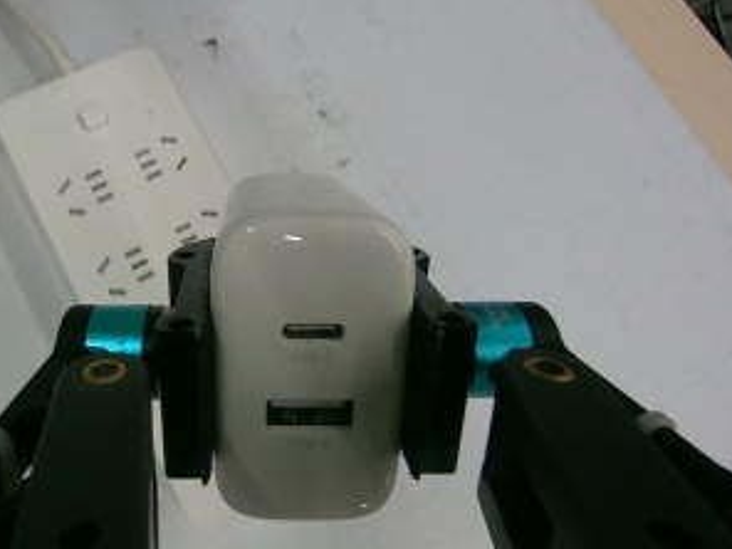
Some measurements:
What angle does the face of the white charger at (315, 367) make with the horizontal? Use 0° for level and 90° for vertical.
29 deg
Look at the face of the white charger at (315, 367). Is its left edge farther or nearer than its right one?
nearer
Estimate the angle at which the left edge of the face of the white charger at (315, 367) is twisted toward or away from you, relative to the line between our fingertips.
0 deg
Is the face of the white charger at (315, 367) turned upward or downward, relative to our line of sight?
down
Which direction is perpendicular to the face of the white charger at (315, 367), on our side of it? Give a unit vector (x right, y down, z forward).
[0.23, 0.27, -0.94]
